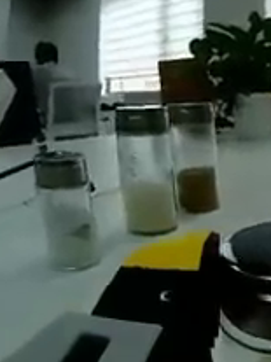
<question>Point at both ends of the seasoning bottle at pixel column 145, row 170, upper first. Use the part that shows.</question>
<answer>column 142, row 106 and column 151, row 234</answer>
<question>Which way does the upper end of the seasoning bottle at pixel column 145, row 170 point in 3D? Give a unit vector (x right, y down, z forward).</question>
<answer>x=-0.05, y=-0.97, z=-0.23</answer>
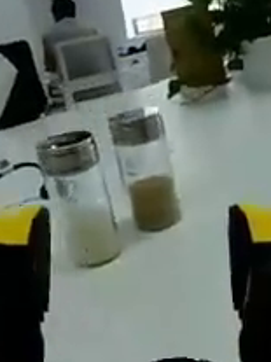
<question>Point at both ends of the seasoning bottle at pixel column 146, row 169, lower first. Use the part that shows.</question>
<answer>column 159, row 229 and column 134, row 109</answer>
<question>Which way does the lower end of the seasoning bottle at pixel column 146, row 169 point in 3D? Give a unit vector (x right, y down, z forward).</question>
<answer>x=0.20, y=0.90, z=0.39</answer>
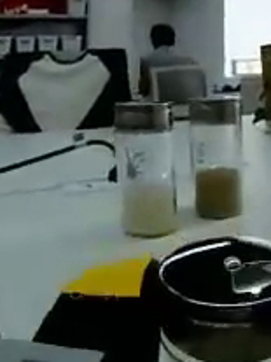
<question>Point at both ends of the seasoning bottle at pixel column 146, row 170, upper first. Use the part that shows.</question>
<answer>column 142, row 102 and column 152, row 237</answer>
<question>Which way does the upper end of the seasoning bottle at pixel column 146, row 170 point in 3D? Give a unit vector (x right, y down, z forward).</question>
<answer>x=-0.08, y=-0.96, z=-0.28</answer>
